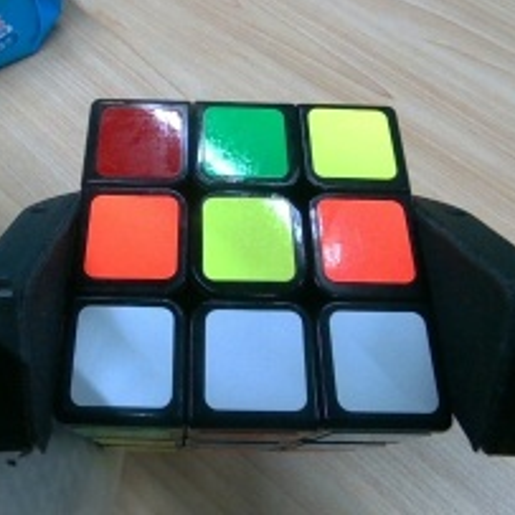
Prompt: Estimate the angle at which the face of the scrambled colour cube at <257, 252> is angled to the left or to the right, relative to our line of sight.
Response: To the right by 9°

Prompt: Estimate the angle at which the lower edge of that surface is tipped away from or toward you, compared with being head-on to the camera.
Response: Toward me by 24°

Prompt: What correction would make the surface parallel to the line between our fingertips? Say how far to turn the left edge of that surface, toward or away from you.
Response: Turn it away from me by 1°

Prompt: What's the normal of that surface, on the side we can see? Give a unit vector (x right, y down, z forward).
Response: (0.15, -0.39, -0.91)

